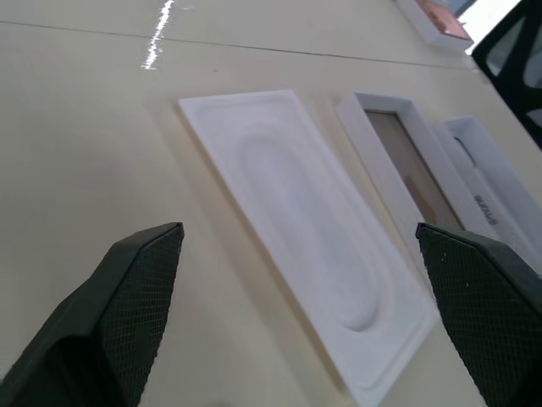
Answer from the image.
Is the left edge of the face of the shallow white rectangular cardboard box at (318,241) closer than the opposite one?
yep

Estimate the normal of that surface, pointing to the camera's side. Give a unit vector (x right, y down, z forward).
(0.52, -0.43, -0.74)

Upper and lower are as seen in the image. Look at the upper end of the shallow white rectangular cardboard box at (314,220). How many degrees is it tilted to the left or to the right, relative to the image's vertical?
left by 32 deg

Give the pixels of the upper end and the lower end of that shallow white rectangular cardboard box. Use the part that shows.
(220,73) and (417,383)

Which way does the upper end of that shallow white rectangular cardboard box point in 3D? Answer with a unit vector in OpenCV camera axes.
(-0.52, -0.84, 0.13)

